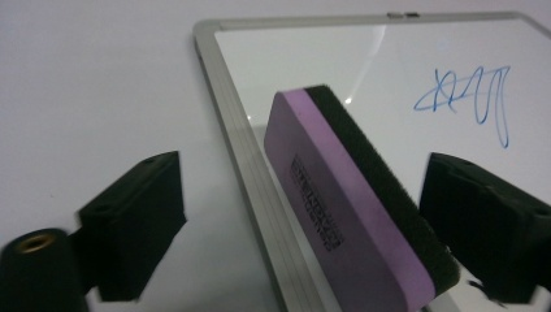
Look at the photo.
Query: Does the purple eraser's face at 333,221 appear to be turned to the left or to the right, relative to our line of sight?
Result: left
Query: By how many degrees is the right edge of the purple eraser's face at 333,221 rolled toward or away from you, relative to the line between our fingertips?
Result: toward by 63°
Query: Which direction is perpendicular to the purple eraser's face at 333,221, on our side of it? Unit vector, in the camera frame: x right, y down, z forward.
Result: x=-0.89, y=0.20, z=-0.41
